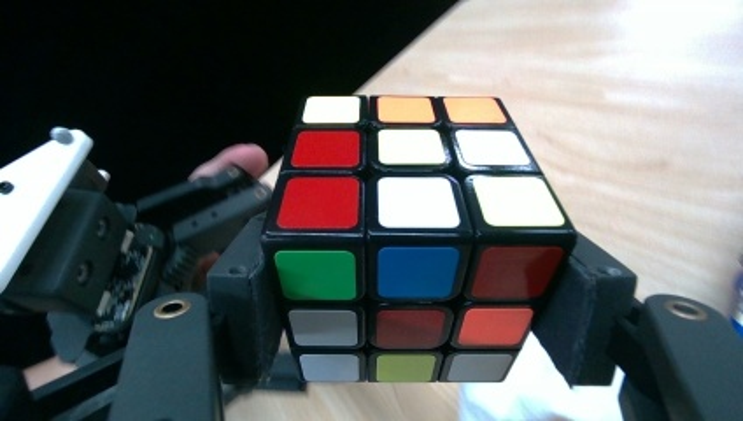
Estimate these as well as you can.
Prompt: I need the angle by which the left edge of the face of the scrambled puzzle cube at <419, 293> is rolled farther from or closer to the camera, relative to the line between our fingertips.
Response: 0°.

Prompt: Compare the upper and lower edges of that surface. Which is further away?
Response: Lower.

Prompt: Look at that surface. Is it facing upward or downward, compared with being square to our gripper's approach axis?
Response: Down.

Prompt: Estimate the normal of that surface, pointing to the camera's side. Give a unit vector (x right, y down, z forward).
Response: [0.00, 0.60, -0.80]

